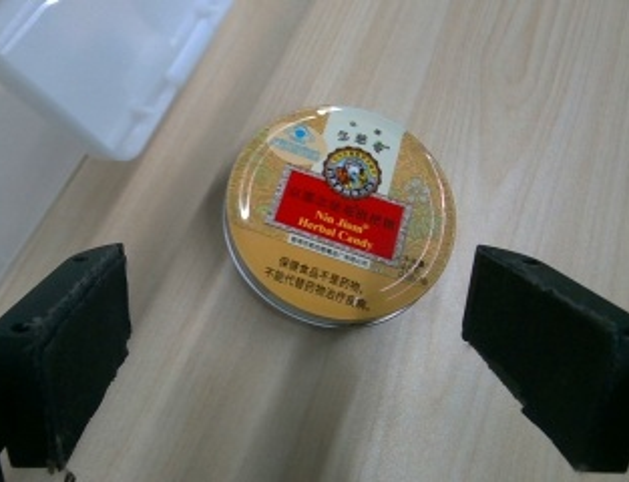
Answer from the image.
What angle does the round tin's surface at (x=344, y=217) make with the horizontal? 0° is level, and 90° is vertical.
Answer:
0 deg
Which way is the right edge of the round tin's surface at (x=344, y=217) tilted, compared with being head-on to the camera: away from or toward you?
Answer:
Away
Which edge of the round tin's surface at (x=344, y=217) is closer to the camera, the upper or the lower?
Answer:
Lower
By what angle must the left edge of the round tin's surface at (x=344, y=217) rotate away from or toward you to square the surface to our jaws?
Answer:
Turn it 4 deg away from me
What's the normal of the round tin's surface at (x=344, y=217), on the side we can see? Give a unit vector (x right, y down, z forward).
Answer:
x=0.19, y=-0.32, z=-0.93
